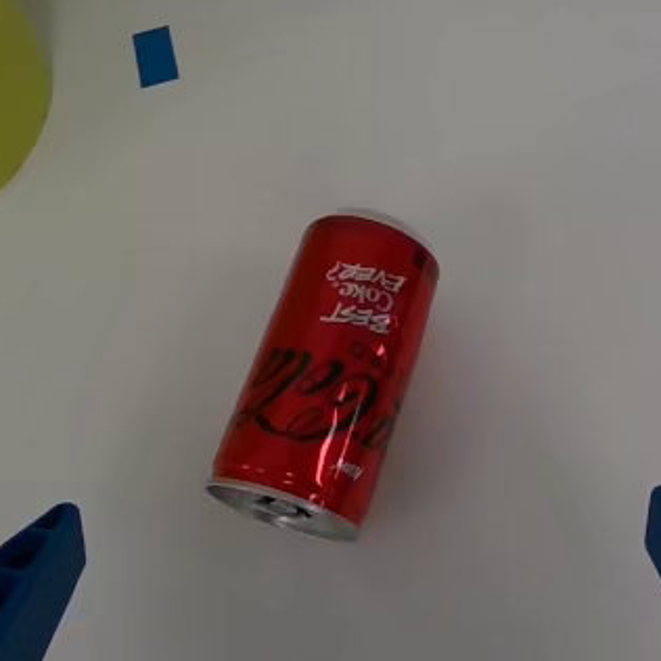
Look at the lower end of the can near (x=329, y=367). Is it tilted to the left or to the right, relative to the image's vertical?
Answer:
left
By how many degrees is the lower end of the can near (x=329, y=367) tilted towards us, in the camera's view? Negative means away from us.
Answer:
20
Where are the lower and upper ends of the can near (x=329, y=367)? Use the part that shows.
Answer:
(x=280, y=526) and (x=377, y=214)
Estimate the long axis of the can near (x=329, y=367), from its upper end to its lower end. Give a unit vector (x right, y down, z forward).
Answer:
[-0.28, 0.88, -0.37]
